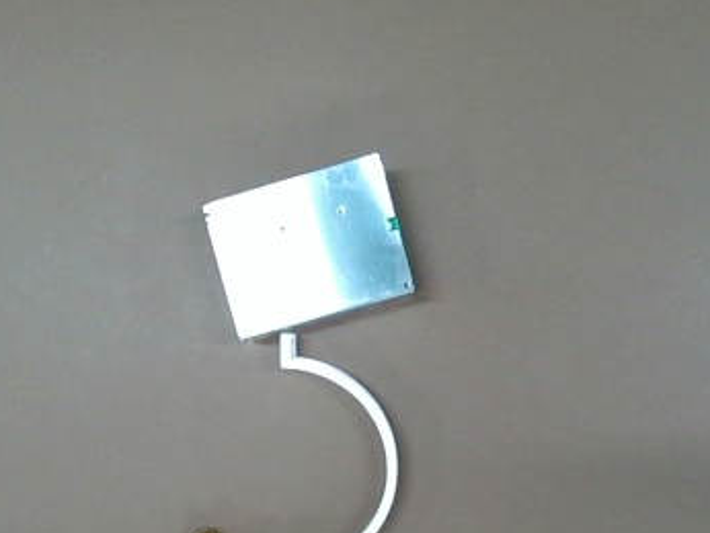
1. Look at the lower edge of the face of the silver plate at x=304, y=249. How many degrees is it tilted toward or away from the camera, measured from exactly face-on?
6 deg toward the camera
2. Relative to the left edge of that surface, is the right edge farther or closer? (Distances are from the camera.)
closer
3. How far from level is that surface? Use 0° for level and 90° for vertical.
2 deg
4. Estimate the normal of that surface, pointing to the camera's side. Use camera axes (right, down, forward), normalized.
(-0.09, -0.08, -0.99)
